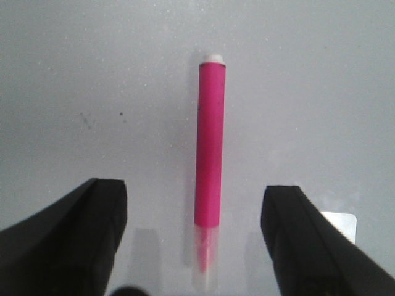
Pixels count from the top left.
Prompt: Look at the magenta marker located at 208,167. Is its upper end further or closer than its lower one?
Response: closer

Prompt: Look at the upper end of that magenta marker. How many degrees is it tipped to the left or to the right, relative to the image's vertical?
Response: right by 2 deg

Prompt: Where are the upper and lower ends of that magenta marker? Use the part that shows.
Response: 213,55 and 203,290

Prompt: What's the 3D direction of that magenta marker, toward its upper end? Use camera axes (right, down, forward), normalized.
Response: x=0.04, y=-0.99, z=-0.10

